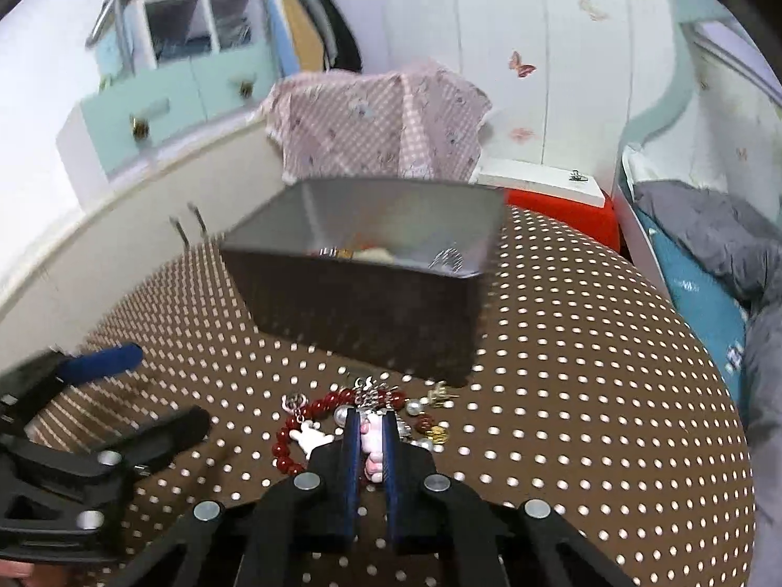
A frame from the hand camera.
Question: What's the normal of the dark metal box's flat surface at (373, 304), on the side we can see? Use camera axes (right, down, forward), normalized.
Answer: x=-0.39, y=0.61, z=-0.69

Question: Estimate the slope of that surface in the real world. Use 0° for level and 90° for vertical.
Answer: 90 deg.

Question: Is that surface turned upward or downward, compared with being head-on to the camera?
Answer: Down.

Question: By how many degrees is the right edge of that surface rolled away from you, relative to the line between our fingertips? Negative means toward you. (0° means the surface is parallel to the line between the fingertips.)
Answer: -26

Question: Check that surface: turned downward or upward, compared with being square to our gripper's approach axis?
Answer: Down.

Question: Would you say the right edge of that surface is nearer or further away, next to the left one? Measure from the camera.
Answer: Nearer.

